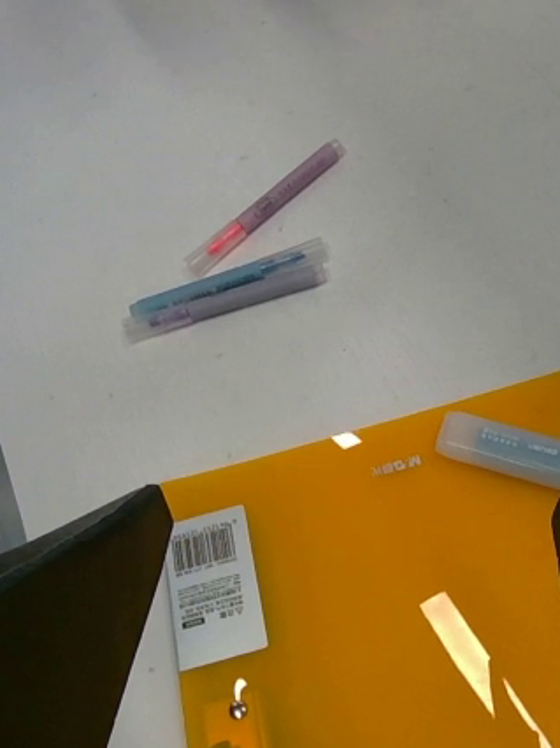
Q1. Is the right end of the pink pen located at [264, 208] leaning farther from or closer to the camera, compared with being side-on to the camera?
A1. Farther.

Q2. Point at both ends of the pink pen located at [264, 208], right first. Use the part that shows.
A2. [340, 144] and [189, 272]

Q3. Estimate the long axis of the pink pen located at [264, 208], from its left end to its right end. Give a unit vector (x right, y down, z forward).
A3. [0.73, -0.67, 0.10]

